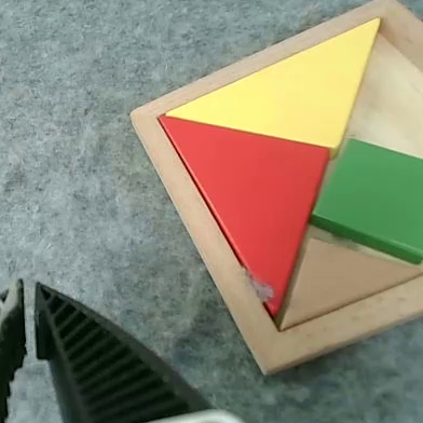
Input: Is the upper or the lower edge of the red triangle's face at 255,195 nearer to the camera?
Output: lower
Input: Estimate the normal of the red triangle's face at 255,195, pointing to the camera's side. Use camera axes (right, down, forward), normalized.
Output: (-0.05, -0.47, -0.88)
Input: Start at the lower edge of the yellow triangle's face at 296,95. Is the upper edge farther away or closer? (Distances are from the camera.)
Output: farther away
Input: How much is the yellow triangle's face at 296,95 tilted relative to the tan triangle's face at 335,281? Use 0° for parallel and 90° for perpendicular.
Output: 3°
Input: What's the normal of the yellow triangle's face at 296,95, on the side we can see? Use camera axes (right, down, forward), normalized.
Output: (-0.04, -0.48, -0.88)
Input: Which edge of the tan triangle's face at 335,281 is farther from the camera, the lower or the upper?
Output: upper
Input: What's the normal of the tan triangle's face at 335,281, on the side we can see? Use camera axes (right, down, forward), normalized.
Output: (-0.04, -0.43, -0.90)
